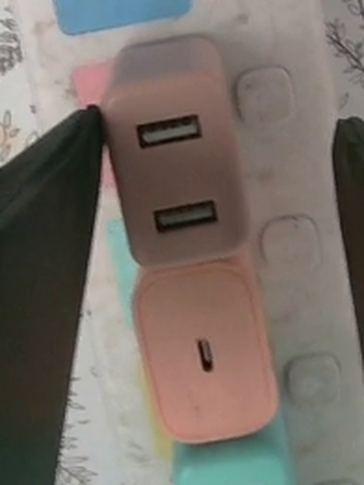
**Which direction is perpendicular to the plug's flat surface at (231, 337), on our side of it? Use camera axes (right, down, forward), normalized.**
[-0.03, 0.41, -0.91]

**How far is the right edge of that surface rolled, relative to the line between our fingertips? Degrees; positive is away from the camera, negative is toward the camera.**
1

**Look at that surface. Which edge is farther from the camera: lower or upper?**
The lower edge.

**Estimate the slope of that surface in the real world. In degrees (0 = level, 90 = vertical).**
2°.

